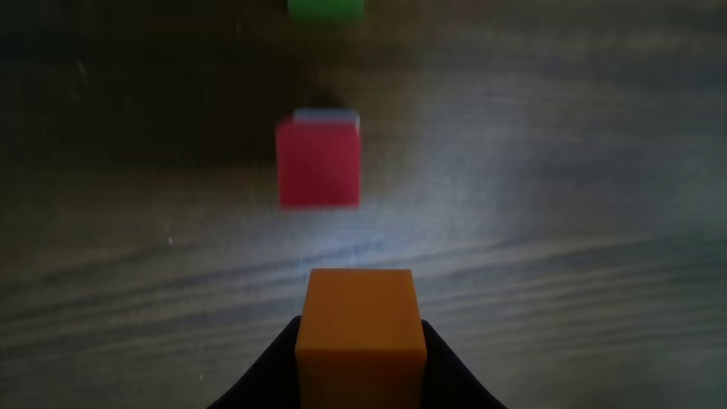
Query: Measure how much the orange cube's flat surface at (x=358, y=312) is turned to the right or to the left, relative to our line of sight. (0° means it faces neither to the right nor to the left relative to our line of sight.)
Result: Right by 2°.
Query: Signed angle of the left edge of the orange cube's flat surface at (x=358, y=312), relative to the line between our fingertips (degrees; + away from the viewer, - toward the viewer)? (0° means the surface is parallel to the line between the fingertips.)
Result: -2
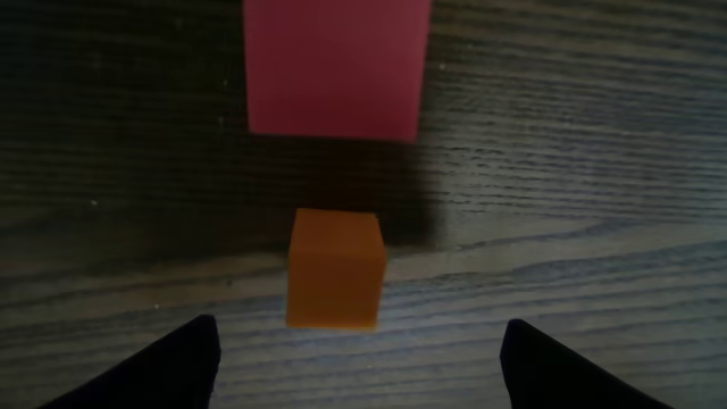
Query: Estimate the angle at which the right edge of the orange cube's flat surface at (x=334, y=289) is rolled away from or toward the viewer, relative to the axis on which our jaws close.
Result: Away by 6°.
